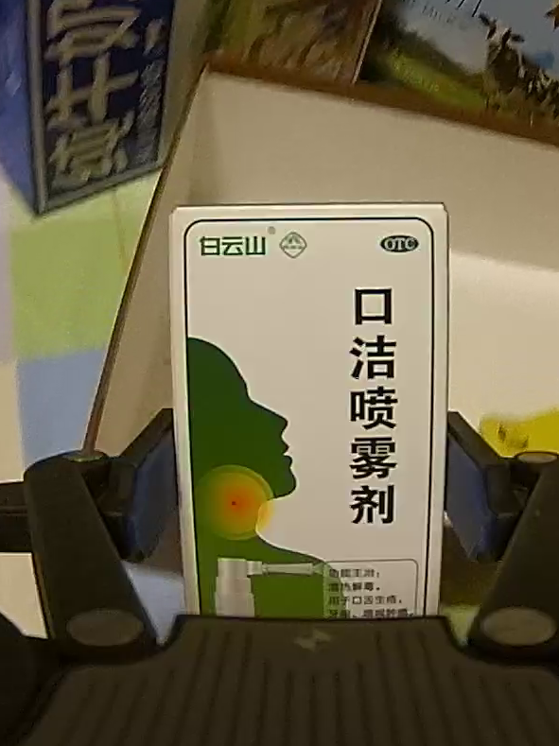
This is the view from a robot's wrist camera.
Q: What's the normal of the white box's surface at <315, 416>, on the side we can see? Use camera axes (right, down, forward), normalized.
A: x=-0.05, y=0.16, z=-0.99
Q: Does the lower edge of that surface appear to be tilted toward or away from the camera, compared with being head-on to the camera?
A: away from the camera
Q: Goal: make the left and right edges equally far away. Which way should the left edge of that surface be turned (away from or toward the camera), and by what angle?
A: 0 degrees
